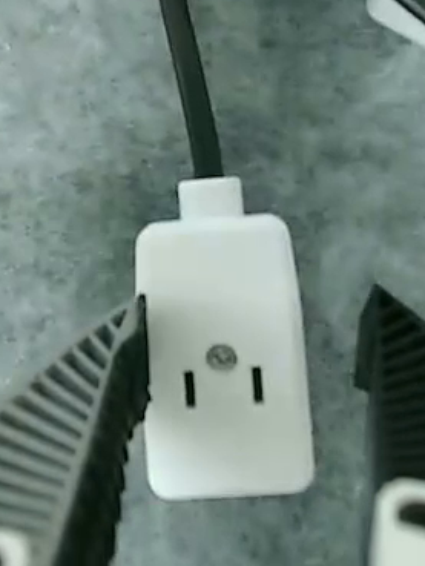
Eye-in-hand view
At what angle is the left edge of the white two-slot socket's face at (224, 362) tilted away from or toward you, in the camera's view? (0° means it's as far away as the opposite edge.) away by 3°
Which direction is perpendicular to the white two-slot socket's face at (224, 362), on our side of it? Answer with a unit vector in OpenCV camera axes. [-0.06, 0.05, -1.00]
